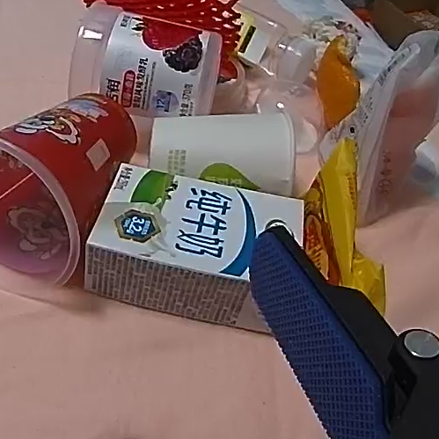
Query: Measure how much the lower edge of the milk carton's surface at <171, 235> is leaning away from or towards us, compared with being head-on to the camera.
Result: 42° towards us
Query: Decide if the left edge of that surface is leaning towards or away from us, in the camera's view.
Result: Towards us
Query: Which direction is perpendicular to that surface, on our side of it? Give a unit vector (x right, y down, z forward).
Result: [0.18, -0.68, -0.71]
